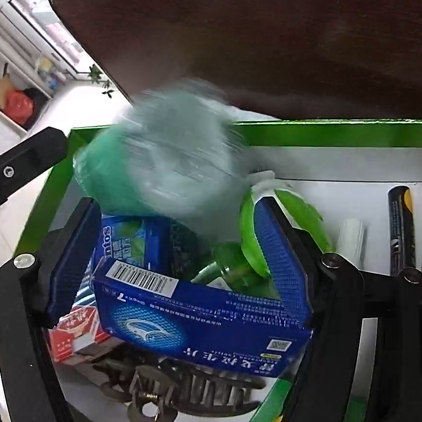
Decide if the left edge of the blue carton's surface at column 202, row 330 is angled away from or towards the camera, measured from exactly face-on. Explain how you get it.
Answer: Normal (right, down, forward): x=-0.23, y=0.46, z=-0.86
Result: Away.
